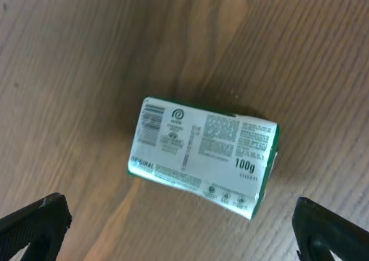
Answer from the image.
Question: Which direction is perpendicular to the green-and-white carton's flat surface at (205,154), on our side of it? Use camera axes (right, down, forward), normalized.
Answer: (-0.35, -0.04, -0.94)

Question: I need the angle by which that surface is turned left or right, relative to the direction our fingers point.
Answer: Left by 24°

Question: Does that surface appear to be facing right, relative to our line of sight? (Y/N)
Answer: N

